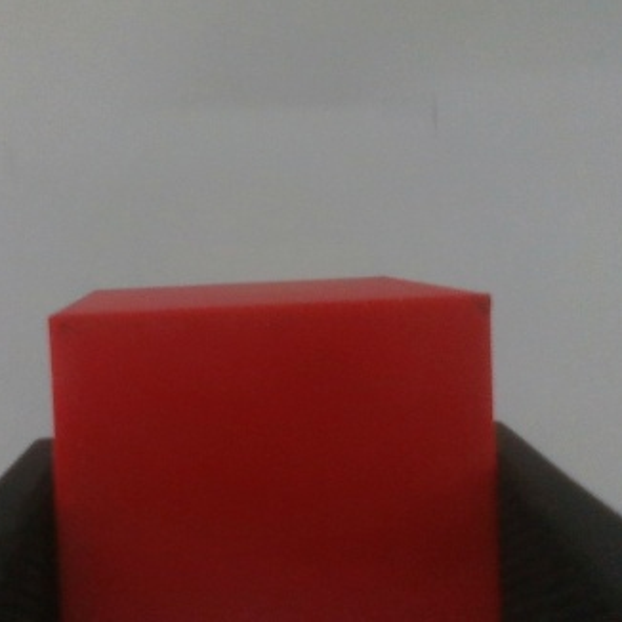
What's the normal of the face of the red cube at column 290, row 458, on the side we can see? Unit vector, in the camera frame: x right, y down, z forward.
x=0.13, y=0.01, z=-0.99

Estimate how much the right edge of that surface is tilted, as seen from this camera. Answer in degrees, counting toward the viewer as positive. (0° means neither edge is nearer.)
-6

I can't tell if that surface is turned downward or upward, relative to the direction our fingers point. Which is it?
Upward

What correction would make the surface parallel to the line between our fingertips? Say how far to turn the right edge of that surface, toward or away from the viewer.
Turn it 4° toward the viewer

